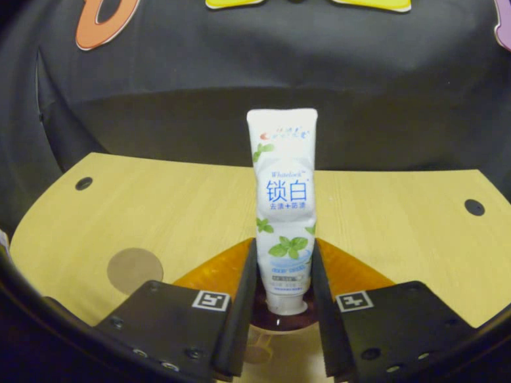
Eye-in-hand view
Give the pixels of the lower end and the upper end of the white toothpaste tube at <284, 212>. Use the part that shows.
<283, 315> and <284, 108>

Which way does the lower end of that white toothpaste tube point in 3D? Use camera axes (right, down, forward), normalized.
x=-0.01, y=1.00, z=0.08

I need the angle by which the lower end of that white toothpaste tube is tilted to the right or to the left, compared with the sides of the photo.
0°

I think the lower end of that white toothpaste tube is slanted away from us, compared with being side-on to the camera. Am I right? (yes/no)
yes

